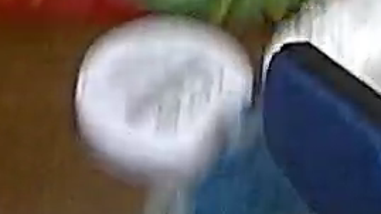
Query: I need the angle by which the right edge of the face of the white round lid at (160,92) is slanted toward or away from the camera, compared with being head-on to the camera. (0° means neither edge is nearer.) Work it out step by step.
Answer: Normal (right, down, forward): (0.00, -0.62, -0.79)
Result: 2 degrees toward the camera
